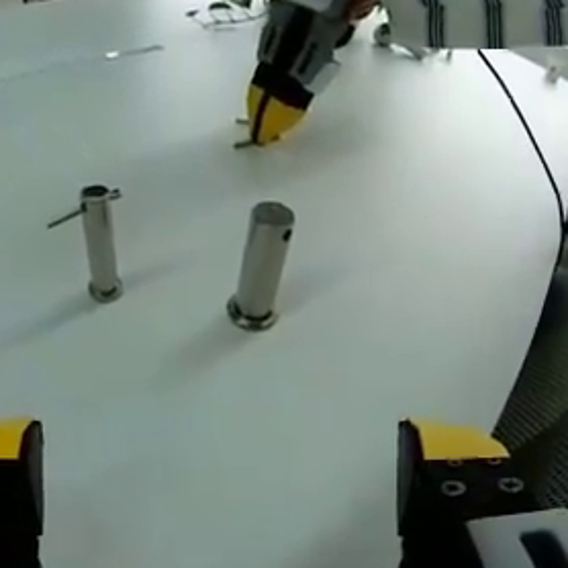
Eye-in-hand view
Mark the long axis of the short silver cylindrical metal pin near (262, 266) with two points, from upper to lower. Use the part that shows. (276, 202) and (247, 329)
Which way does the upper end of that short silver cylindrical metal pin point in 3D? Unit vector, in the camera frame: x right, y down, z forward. x=0.20, y=-0.69, z=-0.69
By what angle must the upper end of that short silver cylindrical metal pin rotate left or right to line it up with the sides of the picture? Turn it left by 13 degrees
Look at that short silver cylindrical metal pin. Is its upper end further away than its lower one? No
